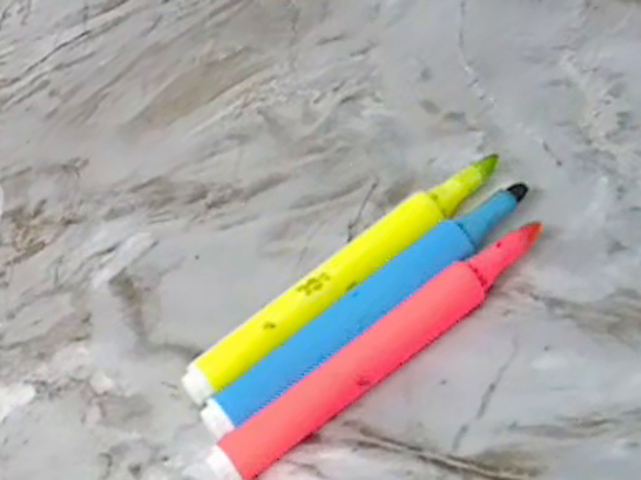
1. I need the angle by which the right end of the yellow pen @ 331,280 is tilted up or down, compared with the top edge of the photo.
Up by 37°
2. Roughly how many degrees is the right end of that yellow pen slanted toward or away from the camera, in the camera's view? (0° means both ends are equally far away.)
Away from the camera by 19°
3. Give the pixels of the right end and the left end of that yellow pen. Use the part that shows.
497,156 and 186,390
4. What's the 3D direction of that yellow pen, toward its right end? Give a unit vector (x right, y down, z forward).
x=0.76, y=-0.56, z=0.33
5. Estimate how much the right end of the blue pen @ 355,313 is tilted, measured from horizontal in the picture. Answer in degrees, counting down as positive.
-37
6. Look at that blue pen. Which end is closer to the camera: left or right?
The left end
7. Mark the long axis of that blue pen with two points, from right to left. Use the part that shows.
524,185 and 206,426
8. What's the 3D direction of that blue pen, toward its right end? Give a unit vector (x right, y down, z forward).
x=0.75, y=-0.57, z=0.33
